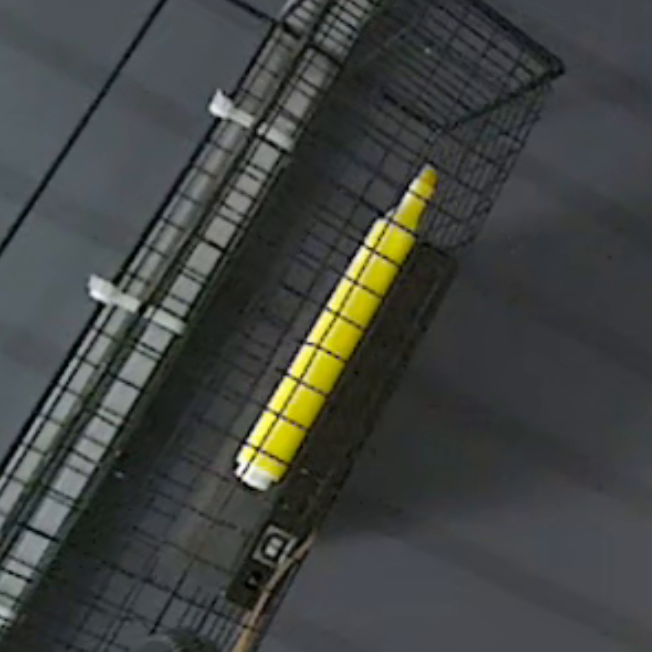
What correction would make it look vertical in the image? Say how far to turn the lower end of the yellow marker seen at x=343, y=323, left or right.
turn it 30° right
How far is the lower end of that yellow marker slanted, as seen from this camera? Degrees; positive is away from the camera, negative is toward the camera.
-12
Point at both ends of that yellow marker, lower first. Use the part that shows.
x=248, y=485 and x=433, y=168
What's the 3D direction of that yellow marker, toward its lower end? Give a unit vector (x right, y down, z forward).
[-0.49, 0.85, -0.19]
